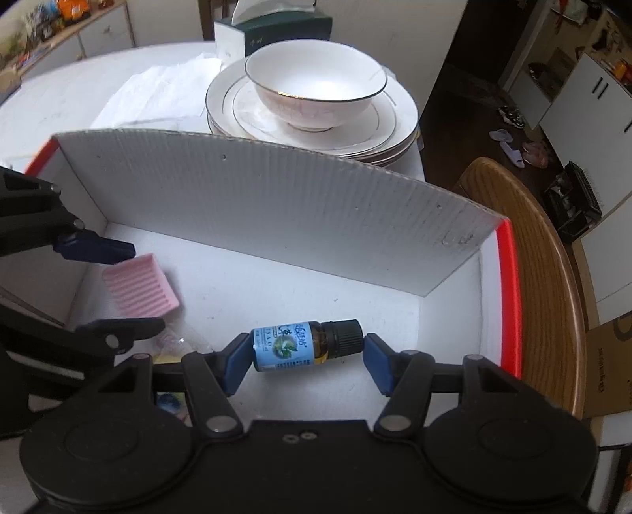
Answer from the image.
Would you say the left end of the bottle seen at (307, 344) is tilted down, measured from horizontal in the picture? Yes
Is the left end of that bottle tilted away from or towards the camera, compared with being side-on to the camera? Towards
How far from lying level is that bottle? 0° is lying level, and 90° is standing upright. 2 degrees
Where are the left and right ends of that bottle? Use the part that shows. (252, 351) and (363, 334)
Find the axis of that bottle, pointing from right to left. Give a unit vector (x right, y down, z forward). [-0.97, 0.11, -0.20]
